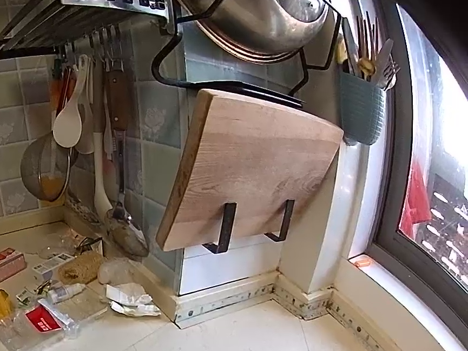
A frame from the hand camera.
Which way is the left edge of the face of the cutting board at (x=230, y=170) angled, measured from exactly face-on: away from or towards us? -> Towards
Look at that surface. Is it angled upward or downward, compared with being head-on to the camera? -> Down
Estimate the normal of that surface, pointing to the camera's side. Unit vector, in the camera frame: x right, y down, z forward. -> x=0.59, y=0.58, z=-0.56
